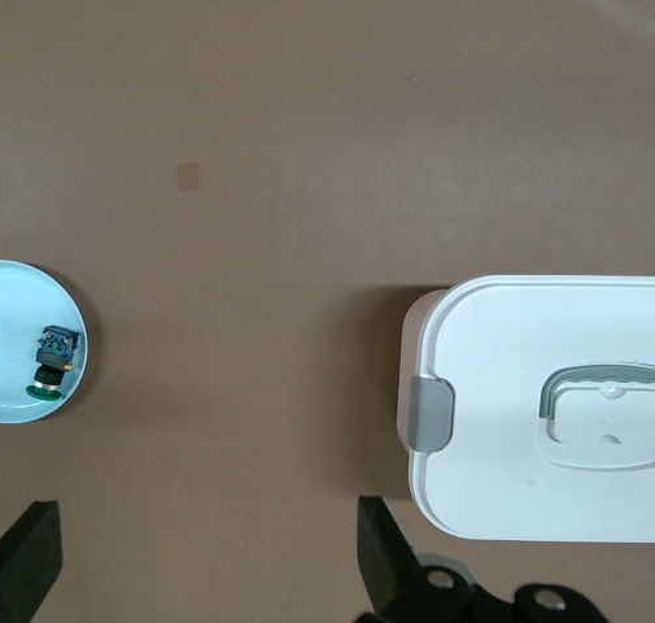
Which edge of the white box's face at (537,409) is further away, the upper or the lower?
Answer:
the lower edge
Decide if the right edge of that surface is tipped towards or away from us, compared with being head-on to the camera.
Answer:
away
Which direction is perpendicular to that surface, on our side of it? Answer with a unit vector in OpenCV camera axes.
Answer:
[0.19, 0.13, -0.97]
